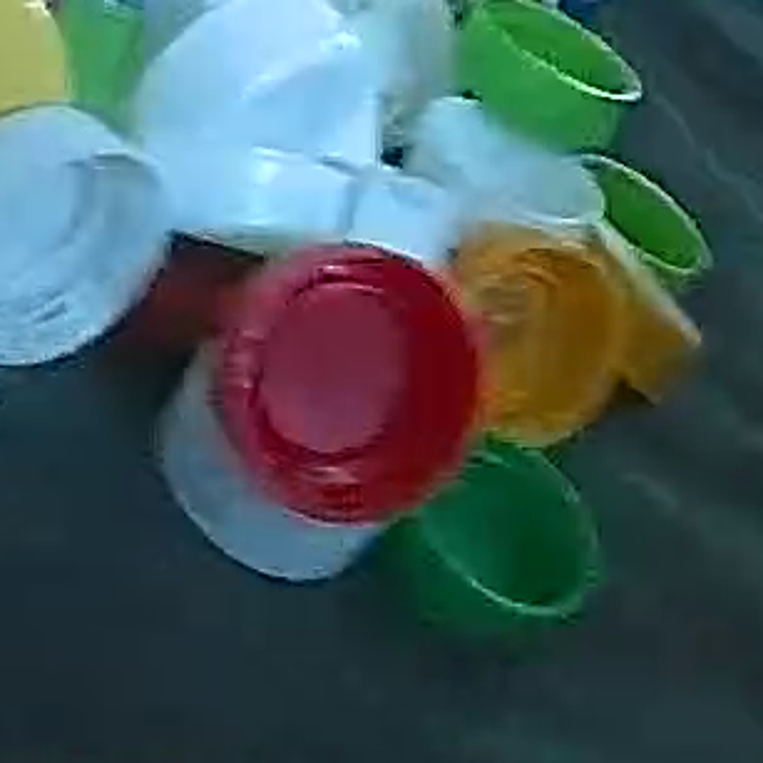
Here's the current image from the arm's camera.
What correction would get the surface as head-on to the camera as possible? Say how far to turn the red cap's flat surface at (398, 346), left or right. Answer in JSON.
{"turn": "left", "degrees": 21}

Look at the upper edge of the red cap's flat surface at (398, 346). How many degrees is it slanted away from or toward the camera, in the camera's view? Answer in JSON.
{"direction": "toward", "degrees": 5}

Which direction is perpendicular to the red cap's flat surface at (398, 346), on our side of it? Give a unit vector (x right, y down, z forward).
[0.34, 0.10, -0.94]

